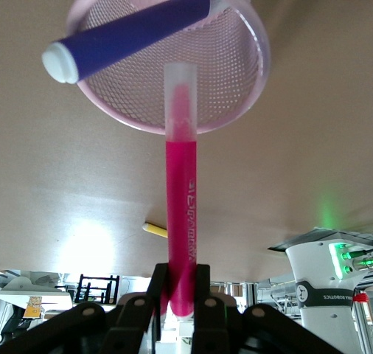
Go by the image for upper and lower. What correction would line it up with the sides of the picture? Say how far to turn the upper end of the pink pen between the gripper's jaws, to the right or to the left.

Turn it to the right by 1 deg.

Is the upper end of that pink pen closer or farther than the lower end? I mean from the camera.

Closer.

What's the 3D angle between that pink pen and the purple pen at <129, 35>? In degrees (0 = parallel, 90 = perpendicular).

64 deg.

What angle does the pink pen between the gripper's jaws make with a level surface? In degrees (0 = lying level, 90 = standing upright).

49 deg.

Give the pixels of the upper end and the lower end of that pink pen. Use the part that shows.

<180, 63> and <182, 316>

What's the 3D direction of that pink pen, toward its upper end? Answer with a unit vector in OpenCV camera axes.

[0.00, -0.98, -0.21]

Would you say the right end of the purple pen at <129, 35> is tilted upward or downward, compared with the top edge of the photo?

Upward.

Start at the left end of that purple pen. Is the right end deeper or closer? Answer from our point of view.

Deeper.

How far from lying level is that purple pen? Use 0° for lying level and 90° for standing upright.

53 deg.

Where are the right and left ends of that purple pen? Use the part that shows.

<210, 3> and <46, 69>

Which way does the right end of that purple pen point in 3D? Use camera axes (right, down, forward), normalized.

[0.60, -0.58, 0.56]

